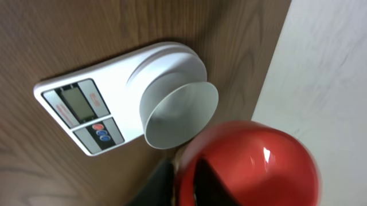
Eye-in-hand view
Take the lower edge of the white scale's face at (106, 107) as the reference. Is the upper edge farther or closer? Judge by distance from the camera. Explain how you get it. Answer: Normal (right, down, forward): [0.40, 0.67, -0.63]
Result: closer
